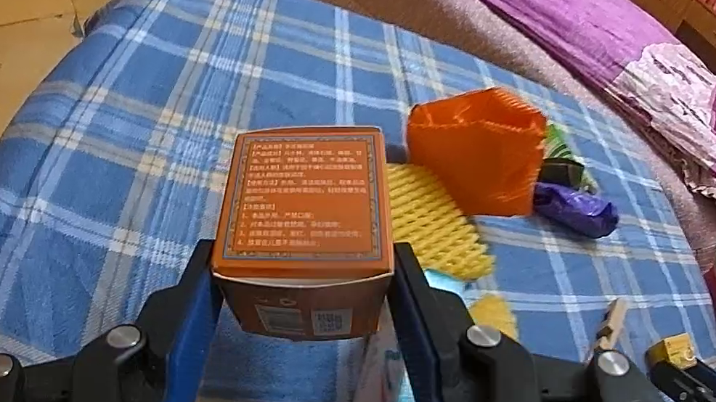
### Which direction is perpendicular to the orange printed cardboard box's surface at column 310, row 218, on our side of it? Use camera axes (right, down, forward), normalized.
[0.06, -0.60, -0.80]

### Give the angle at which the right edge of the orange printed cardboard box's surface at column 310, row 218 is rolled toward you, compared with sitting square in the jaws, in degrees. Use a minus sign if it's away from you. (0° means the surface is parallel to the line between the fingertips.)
2

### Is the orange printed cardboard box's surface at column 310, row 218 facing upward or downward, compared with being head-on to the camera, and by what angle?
up by 35°

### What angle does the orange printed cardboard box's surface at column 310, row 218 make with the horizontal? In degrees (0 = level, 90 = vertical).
19°

